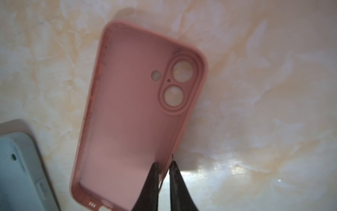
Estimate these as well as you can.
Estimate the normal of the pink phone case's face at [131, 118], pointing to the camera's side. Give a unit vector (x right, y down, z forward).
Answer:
[-0.11, 0.20, -0.97]
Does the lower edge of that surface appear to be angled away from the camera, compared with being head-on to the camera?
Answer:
Yes
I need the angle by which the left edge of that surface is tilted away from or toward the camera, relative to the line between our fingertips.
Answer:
9 degrees away
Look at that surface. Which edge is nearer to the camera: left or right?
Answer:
Right
